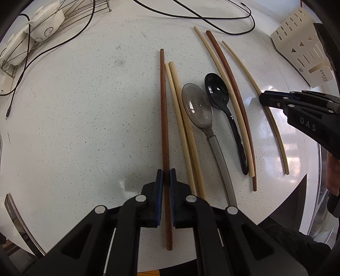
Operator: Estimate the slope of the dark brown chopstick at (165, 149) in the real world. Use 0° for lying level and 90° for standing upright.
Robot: 0°
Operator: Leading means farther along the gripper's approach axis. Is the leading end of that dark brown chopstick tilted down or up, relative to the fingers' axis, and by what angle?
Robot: 71° up
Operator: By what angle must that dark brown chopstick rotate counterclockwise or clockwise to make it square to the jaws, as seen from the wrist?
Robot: turn it 3° clockwise
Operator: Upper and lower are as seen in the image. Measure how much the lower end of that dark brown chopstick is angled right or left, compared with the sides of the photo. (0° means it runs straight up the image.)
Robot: 2° right
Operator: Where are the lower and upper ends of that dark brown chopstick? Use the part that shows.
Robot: (170, 250) and (162, 48)
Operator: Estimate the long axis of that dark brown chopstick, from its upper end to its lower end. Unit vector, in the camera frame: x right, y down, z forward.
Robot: (0.04, 0.99, -0.10)
